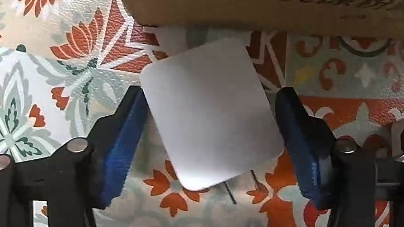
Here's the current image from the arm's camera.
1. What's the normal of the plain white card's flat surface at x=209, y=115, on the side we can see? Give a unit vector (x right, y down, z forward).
x=0.03, y=0.03, z=-1.00
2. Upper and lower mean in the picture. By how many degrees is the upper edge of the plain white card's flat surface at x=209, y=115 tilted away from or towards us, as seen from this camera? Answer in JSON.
{"direction": "towards", "degrees": 2}
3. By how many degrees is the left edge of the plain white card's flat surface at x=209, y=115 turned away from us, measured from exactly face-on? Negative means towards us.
-3
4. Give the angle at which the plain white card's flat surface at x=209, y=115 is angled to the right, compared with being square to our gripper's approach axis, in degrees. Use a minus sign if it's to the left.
3
